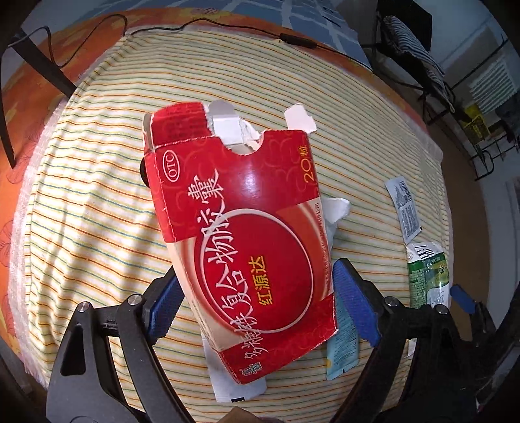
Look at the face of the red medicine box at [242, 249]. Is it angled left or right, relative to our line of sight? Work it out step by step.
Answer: Normal (right, down, forward): [0.42, 0.01, -0.91]
Result: Right
